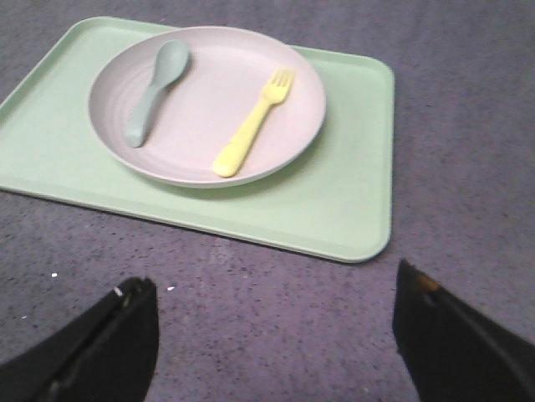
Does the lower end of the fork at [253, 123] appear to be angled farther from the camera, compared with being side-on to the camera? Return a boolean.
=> False
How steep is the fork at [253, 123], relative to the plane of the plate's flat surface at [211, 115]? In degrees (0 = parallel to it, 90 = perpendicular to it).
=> 3°
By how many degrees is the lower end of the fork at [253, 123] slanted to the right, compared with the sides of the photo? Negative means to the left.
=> -33
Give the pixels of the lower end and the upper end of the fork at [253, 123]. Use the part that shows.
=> [220, 176] and [289, 68]
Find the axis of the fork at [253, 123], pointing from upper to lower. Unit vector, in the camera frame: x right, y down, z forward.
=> x=-0.37, y=0.72, z=-0.59
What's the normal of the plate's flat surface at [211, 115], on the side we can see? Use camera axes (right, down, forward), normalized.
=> x=0.04, y=-0.58, z=-0.82
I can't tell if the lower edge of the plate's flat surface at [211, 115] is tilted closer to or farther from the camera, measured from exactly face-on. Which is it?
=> Closer
